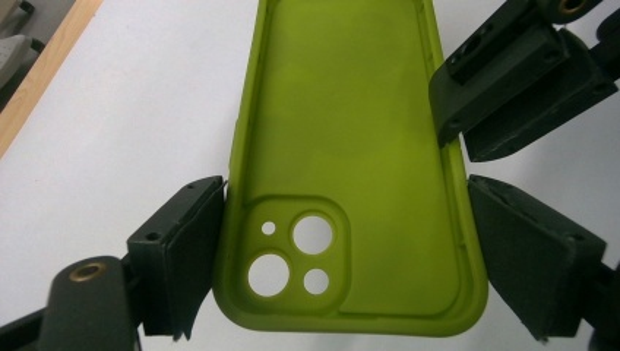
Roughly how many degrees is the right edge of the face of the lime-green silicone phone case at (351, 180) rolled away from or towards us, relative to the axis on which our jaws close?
Towards by 2°.

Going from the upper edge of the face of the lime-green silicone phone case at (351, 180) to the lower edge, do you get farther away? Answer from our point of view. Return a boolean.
False

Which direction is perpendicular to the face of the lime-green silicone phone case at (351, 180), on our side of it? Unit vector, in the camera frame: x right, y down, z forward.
x=-0.03, y=-0.44, z=-0.90

